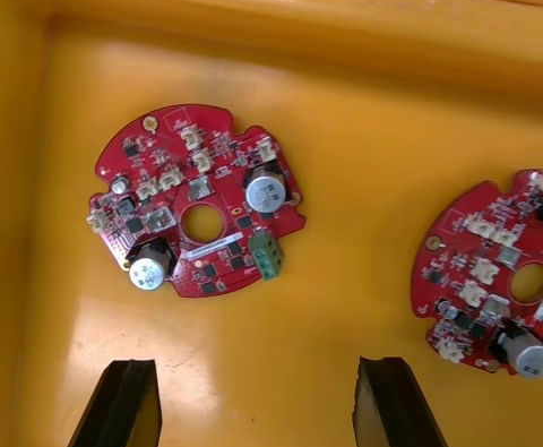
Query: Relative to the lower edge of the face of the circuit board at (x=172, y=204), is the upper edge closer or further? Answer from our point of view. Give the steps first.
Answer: Normal (right, down, forward): (0.01, 0.43, -0.90)
Result: Closer.
